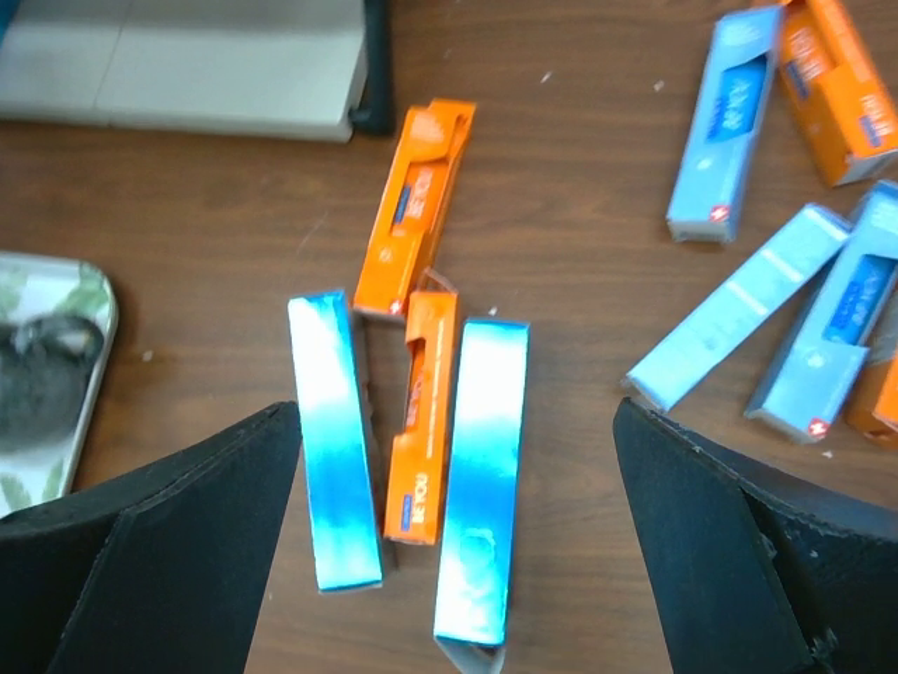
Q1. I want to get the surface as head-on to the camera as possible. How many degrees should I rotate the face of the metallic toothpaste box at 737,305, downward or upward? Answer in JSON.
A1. {"turn": "down", "degrees": 16}

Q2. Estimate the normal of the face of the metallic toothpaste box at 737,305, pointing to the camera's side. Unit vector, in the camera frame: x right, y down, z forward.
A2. x=-0.18, y=-0.22, z=-0.96

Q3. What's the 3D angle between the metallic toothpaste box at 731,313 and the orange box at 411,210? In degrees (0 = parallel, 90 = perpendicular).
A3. 34°

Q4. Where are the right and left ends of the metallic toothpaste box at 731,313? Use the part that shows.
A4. 835,214 and 641,399

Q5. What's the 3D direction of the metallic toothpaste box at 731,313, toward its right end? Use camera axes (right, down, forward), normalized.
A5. x=0.73, y=-0.68, z=0.02

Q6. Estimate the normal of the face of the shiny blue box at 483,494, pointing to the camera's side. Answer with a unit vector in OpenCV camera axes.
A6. x=-0.14, y=-0.23, z=-0.96

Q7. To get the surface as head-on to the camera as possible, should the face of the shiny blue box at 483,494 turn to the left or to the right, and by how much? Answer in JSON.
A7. {"turn": "right", "degrees": 4}

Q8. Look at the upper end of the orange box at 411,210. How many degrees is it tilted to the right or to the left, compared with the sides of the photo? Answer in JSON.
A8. {"direction": "right", "degrees": 18}

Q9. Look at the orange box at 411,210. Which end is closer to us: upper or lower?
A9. Lower

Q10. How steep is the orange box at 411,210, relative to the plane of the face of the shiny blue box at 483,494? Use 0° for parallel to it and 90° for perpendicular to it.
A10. 4°

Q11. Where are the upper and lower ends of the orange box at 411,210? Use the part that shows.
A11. 449,94 and 377,317

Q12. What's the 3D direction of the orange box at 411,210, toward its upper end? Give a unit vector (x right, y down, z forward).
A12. x=0.26, y=-0.93, z=0.25

